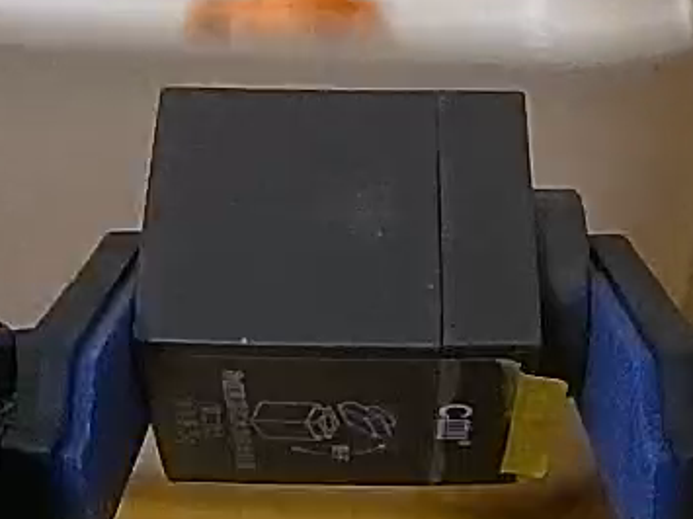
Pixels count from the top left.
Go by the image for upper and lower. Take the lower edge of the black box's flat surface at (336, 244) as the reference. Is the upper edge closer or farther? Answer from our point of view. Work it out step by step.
Normal (right, down, forward): [-0.03, -0.62, -0.78]
Result: farther
